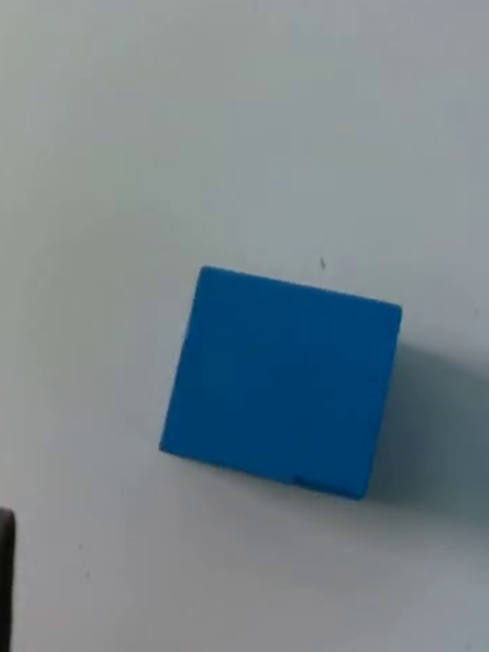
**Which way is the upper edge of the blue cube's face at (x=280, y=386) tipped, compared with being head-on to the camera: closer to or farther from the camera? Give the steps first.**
Normal (right, down, forward): [0.06, -0.23, -0.97]
Result: farther from the camera

